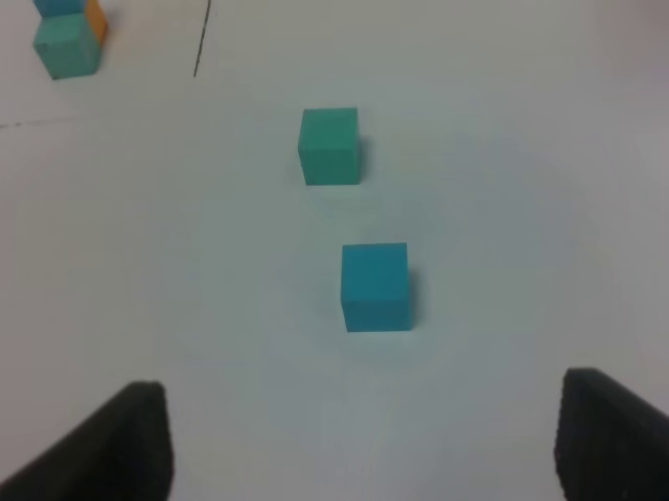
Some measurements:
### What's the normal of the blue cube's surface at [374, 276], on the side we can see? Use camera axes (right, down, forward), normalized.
x=-0.12, y=-0.53, z=-0.84

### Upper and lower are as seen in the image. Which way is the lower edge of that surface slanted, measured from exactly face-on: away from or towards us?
towards us

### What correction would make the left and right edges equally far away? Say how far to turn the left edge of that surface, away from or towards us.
turn it towards us by 4°

